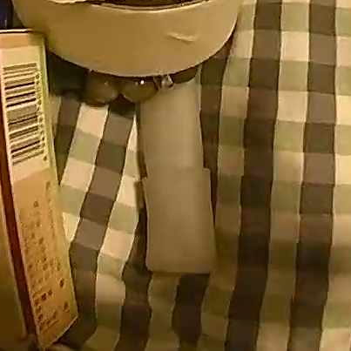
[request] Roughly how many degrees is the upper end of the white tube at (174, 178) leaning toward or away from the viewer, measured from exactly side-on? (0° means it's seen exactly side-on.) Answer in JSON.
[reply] {"direction": "away", "degrees": 5}
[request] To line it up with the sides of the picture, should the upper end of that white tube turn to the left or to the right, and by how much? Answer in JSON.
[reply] {"turn": "right", "degrees": 7}
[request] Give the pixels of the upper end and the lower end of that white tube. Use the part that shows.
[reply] (162, 79) and (188, 274)
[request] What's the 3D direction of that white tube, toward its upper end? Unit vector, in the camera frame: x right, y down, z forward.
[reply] [-0.12, -0.99, 0.09]
